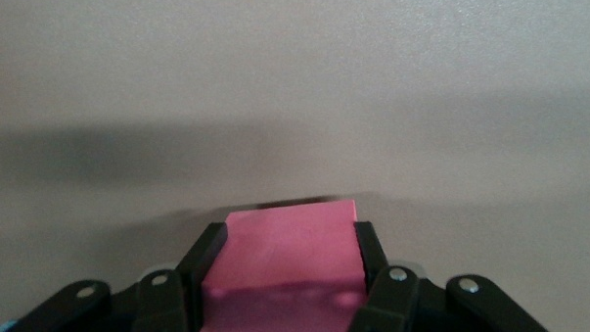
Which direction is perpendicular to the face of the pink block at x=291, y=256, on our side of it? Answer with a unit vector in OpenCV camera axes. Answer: x=-0.12, y=-0.93, z=-0.34
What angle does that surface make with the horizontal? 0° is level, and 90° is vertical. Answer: 84 degrees
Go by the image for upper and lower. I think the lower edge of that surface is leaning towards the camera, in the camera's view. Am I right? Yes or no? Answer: Yes
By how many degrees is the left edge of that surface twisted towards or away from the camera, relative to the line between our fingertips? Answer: 6 degrees away from the camera
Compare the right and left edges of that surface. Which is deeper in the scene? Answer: The left edge
